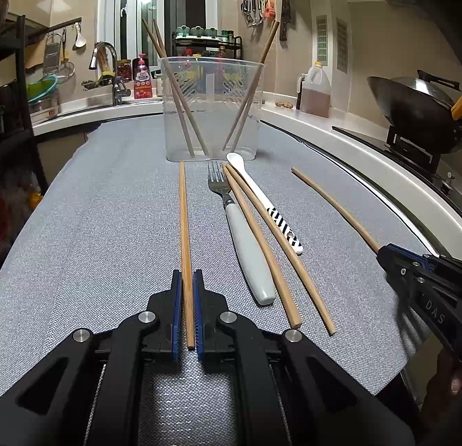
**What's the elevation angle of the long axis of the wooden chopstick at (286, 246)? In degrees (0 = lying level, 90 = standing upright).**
0 degrees

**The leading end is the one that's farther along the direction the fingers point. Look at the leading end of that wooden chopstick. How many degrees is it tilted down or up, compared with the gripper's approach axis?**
up by 22 degrees

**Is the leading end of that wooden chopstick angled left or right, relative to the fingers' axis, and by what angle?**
left by 8 degrees

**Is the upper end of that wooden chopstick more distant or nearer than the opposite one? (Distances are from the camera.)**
more distant

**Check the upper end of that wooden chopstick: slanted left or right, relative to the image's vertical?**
left

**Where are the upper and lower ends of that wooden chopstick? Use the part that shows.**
(227, 164) and (334, 333)

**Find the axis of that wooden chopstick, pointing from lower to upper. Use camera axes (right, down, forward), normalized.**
x=-0.29, y=-0.60, z=0.74

